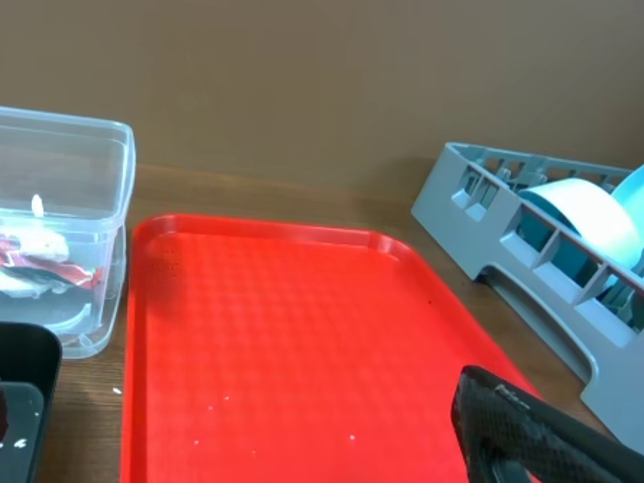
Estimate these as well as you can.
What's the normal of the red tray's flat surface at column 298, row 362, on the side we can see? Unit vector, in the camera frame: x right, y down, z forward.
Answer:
[0.27, -0.84, -0.47]
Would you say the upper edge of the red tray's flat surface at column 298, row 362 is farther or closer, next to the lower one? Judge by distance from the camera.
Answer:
farther
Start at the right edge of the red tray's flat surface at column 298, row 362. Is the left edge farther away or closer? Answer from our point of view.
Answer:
closer
